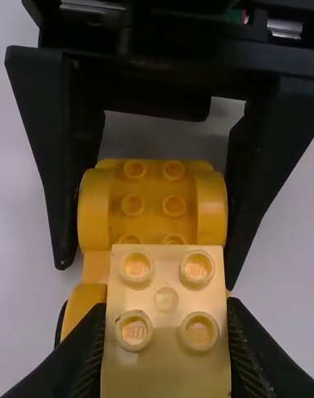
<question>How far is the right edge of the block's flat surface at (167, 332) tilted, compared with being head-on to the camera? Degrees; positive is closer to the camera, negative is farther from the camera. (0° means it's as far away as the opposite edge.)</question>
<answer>0</answer>
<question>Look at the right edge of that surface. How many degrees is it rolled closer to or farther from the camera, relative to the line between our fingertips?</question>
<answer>0°</answer>
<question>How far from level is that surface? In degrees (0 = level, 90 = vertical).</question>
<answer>4°</answer>
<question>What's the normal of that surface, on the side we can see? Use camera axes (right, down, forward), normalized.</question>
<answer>x=-0.02, y=-0.40, z=-0.92</answer>
